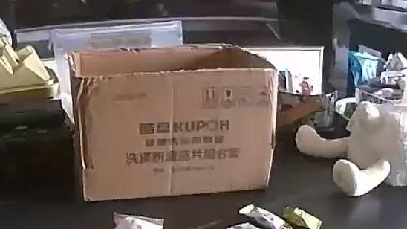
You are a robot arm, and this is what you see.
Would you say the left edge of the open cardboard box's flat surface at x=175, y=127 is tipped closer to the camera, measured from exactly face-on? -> Yes.
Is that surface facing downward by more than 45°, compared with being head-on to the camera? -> No.
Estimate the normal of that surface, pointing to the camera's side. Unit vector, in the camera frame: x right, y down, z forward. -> x=0.28, y=0.34, z=-0.90
